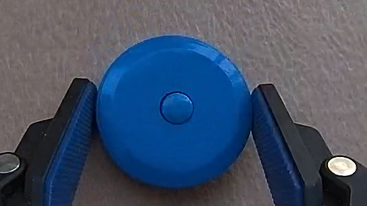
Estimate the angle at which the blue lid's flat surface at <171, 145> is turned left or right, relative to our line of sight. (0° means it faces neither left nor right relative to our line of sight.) 3° right.
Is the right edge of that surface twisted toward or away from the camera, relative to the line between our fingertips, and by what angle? 2° away from the camera.
